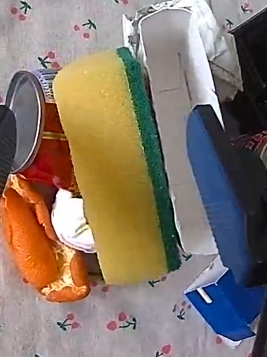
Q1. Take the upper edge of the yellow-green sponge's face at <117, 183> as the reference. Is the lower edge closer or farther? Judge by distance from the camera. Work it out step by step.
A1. Normal (right, down, forward): (-0.01, 0.35, -0.94)
Result: Farther.

